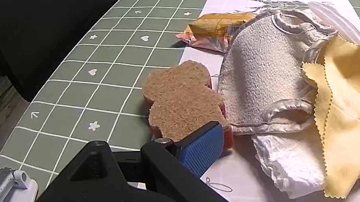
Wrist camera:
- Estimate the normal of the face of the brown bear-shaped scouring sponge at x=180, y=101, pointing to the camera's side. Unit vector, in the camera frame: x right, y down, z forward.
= [-0.23, -0.72, -0.65]
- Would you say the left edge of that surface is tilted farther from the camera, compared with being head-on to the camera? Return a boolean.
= true
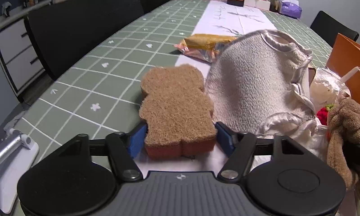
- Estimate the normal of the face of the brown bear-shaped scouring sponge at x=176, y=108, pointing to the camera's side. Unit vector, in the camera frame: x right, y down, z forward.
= [-0.05, -0.67, -0.74]
